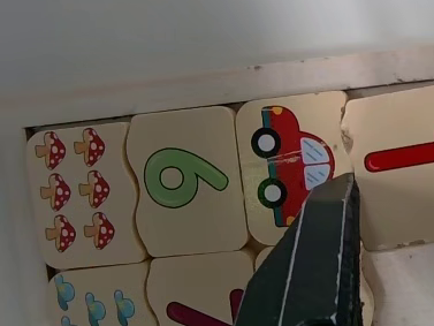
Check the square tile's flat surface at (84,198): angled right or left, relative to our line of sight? Left
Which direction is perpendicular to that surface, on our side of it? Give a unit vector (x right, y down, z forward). (-0.42, 0.07, -0.90)
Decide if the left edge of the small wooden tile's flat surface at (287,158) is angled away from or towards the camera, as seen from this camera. Away
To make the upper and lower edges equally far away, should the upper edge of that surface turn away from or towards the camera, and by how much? Turn it away from the camera by 4°
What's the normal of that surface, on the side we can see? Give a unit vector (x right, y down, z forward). (-0.39, 0.07, -0.92)
